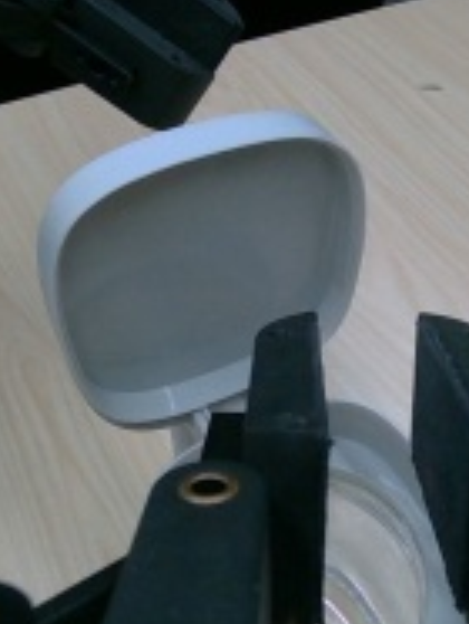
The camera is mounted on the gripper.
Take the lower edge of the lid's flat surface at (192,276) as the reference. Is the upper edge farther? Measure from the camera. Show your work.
Normal (right, down, forward): [0.36, 0.66, -0.66]
Result: No

